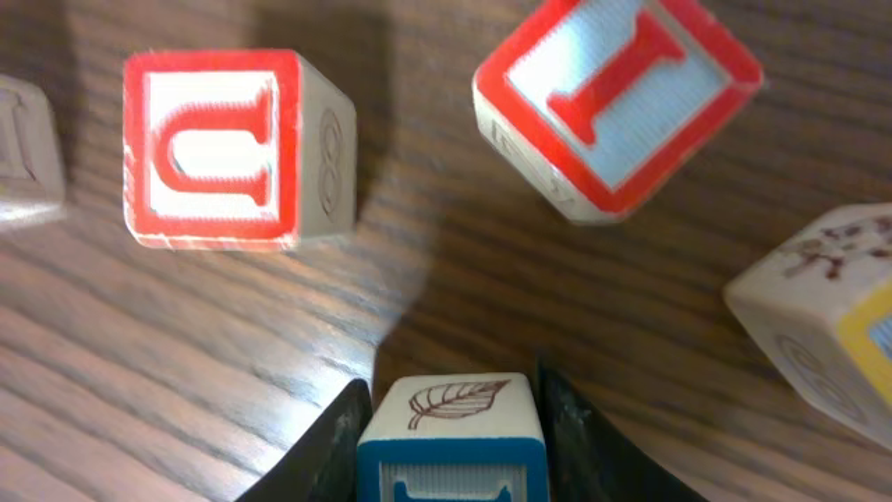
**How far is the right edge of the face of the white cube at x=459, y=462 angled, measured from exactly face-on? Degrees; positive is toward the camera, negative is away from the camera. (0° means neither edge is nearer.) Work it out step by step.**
Normal (right, down, forward): (-0.07, 0.03, -1.00)
Result: 3

